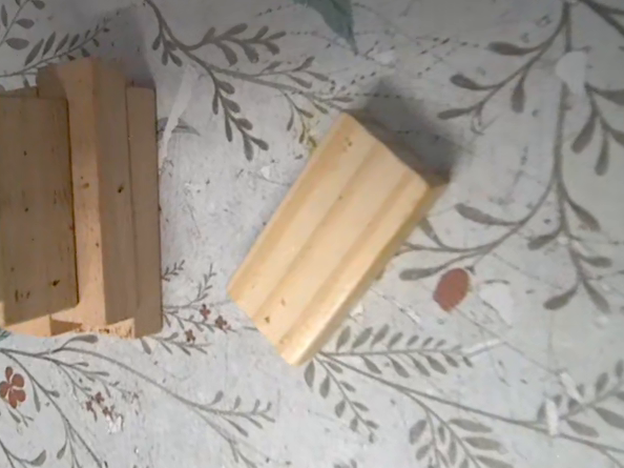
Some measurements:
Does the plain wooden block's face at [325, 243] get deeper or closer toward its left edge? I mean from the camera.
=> Deeper.
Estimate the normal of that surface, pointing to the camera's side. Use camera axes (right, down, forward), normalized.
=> x=-0.45, y=0.11, z=-0.89
